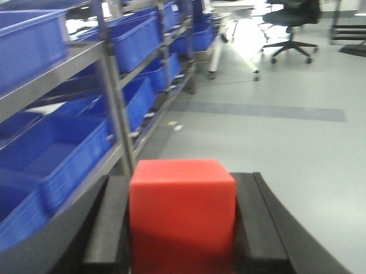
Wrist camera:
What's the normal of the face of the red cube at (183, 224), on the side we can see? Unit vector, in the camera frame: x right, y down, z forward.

[0.02, 0.29, -0.96]

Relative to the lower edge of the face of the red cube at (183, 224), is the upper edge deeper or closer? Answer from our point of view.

closer

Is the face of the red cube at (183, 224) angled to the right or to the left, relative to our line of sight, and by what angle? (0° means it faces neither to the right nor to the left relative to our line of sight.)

1° right

